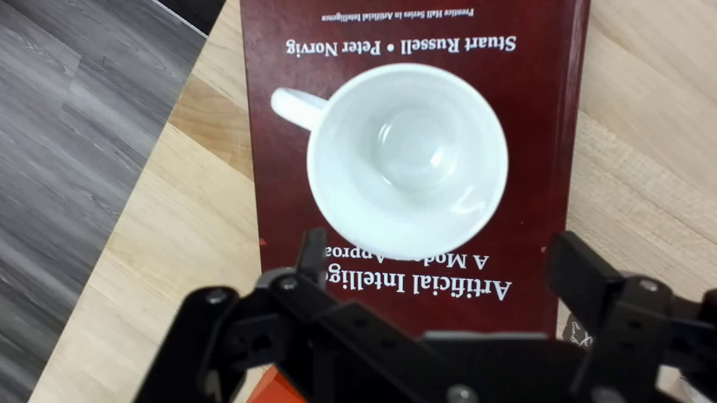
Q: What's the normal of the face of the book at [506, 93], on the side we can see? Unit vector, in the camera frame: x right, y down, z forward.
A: (-0.17, 0.21, -0.96)
